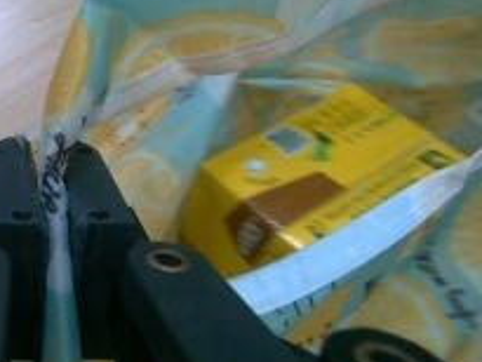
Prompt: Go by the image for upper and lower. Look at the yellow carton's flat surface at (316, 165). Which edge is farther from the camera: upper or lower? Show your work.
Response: Normal (right, down, forward): (0.27, -0.57, -0.77)
Result: the upper edge

